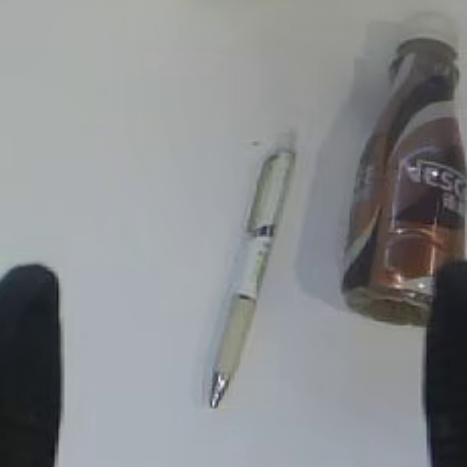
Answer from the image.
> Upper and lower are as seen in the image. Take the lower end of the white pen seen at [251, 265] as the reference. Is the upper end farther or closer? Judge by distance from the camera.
Farther
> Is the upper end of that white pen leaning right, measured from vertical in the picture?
Yes
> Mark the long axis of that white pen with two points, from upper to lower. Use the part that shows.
[286, 131] and [215, 408]
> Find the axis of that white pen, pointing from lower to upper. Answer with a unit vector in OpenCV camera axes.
(0.26, -0.92, 0.28)
